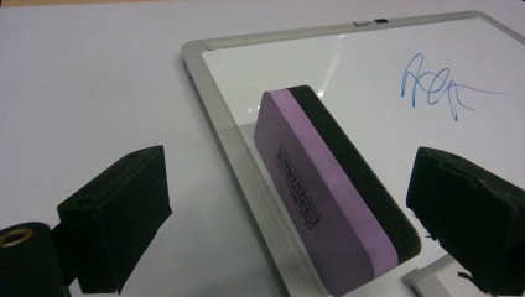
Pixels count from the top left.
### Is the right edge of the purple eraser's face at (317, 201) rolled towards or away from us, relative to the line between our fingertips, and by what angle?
towards us by 64 deg

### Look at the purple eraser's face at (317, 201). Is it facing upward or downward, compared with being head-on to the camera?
downward

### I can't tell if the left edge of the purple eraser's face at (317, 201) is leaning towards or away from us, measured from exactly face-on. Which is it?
away from us

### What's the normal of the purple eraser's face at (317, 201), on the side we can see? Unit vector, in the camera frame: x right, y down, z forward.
x=-0.90, y=0.19, z=-0.39

